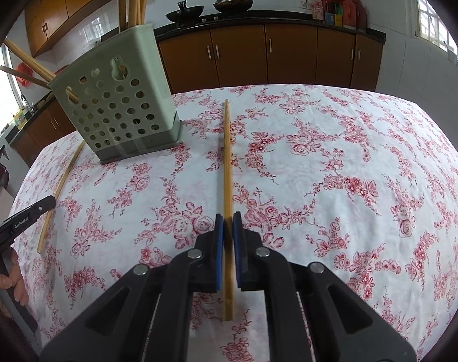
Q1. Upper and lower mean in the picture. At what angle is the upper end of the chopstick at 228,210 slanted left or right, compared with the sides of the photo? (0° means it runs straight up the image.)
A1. Left by 1°.

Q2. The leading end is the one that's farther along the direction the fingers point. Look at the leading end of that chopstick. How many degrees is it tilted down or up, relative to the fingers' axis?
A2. Up by 35°.

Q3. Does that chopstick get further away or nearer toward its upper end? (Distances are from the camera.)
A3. Further away.

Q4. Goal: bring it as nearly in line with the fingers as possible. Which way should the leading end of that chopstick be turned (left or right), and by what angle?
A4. Turn it right by 1°.

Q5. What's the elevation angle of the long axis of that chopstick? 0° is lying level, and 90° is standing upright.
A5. 0°.

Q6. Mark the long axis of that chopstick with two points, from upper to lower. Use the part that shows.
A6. 226,99 and 229,320

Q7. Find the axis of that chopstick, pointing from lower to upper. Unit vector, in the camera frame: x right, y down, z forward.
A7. (-0.01, -0.78, 0.62)

